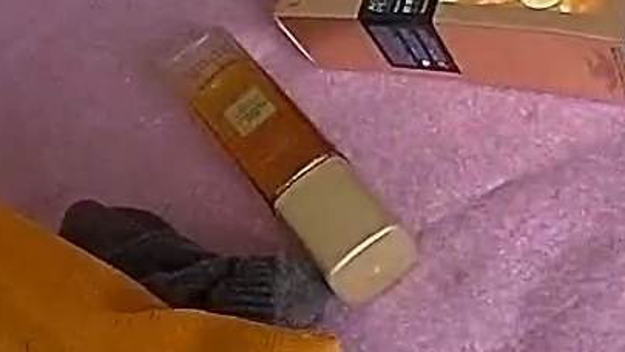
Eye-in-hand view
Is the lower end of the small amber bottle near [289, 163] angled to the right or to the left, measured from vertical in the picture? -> Right
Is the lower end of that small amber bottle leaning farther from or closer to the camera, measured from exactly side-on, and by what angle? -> 39° closer
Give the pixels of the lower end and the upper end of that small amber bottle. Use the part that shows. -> [389, 288] and [186, 43]
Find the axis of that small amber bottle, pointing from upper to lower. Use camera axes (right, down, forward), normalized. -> x=0.51, y=0.62, z=-0.59
